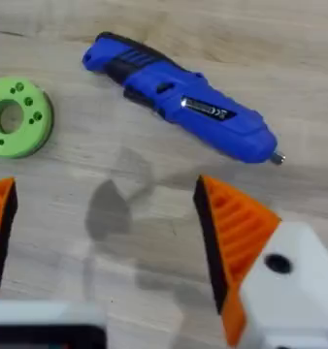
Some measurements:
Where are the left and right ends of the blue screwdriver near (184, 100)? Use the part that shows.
(93, 38) and (280, 164)
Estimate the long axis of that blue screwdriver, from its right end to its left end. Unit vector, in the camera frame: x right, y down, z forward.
[-0.80, -0.60, 0.06]
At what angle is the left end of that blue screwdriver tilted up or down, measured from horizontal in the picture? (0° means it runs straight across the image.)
up by 34°
